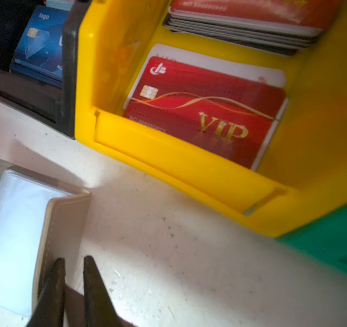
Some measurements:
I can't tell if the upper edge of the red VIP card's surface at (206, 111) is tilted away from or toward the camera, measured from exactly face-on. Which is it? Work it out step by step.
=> Normal (right, down, forward): x=0.17, y=-0.17, z=-0.97
Result: away from the camera
